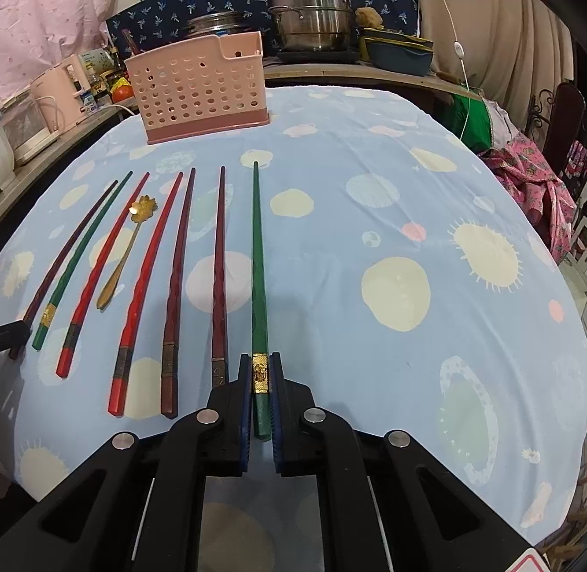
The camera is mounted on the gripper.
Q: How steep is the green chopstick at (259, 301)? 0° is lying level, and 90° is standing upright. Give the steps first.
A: Ends: upper (255, 161); lower (262, 441)
Axis, lower to upper (right, down, forward): (-0.10, -0.76, 0.64)
Up: (-0.03, -0.60, -0.80)
Result: 3°.
